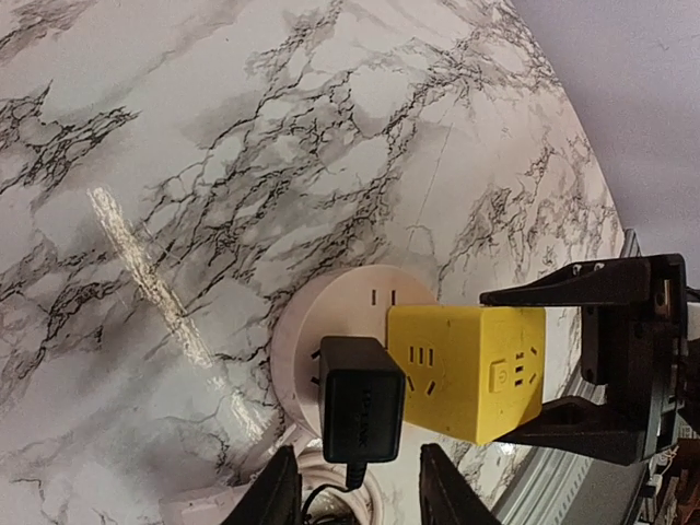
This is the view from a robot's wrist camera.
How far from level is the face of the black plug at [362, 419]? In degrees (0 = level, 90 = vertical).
27 degrees
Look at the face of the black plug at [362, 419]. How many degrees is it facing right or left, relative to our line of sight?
7 degrees right
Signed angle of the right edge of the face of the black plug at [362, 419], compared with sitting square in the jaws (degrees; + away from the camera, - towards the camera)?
6
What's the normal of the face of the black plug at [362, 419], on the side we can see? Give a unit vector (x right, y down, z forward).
[0.08, -0.04, -1.00]
